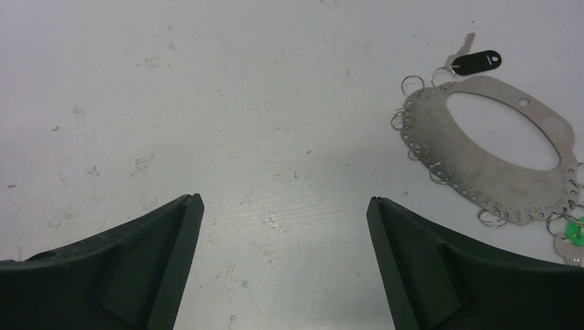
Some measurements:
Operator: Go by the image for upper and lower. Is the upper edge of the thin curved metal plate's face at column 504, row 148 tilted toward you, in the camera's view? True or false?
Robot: false
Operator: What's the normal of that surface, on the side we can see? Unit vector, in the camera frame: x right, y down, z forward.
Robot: [-0.18, -0.25, -0.95]
